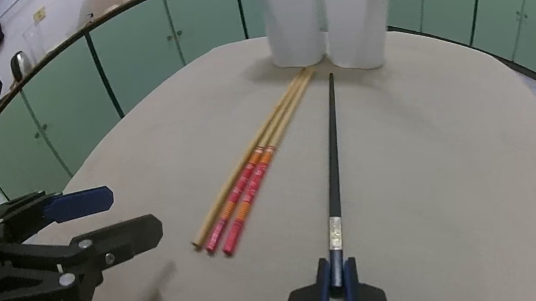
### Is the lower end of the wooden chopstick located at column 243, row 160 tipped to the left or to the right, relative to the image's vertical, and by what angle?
left by 32°

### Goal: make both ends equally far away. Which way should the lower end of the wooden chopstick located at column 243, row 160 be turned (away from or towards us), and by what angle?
turn it away from us by 45°

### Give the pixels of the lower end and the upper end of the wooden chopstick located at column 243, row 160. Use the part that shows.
column 195, row 248 and column 301, row 76

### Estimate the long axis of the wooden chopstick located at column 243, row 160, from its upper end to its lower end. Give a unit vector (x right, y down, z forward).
[-0.37, 0.64, -0.68]

